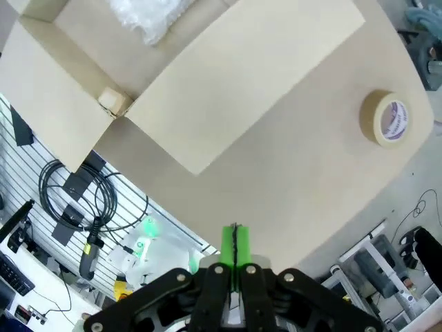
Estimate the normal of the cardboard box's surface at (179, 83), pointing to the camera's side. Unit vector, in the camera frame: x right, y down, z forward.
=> (0.07, 0.38, -0.92)
